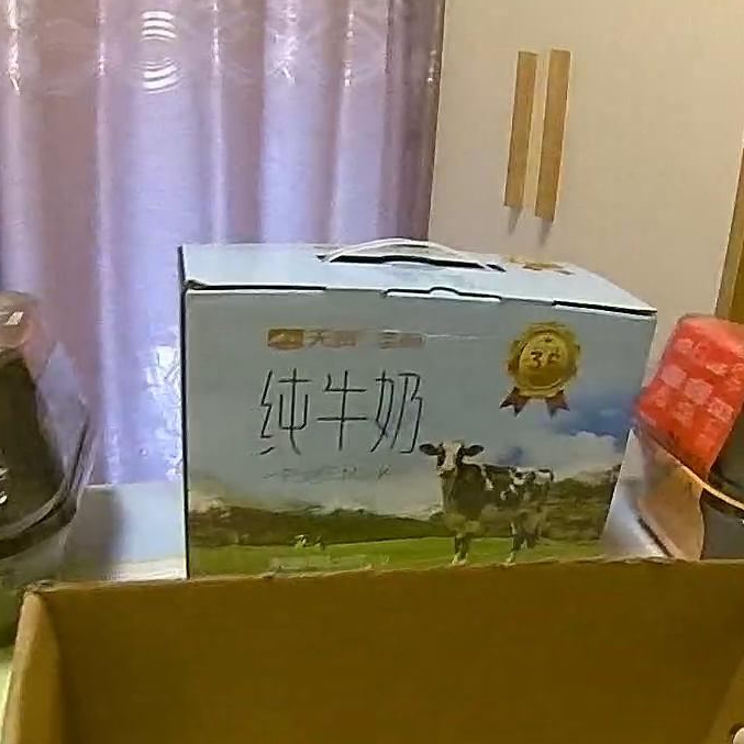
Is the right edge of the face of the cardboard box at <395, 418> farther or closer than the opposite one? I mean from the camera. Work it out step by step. Normal (right, down, forward): x=0.24, y=0.32, z=-0.92
Result: Farther
